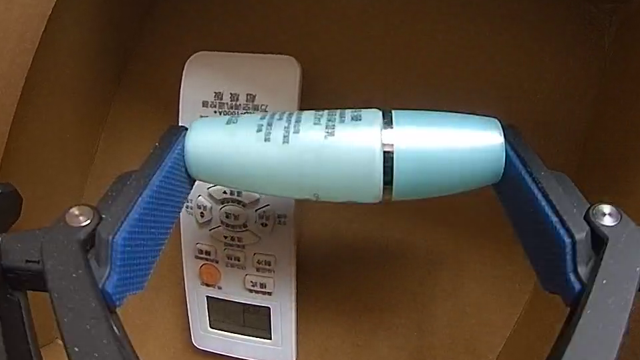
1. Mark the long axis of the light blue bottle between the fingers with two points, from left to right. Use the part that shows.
(183, 148) and (506, 151)
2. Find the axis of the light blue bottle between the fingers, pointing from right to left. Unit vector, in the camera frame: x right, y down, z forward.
(-0.99, -0.03, 0.11)
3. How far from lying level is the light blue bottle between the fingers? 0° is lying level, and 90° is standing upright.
1°
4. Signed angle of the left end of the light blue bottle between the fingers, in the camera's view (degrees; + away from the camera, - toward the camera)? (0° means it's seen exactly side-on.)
4
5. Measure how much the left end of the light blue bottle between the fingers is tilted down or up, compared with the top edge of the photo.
1° up
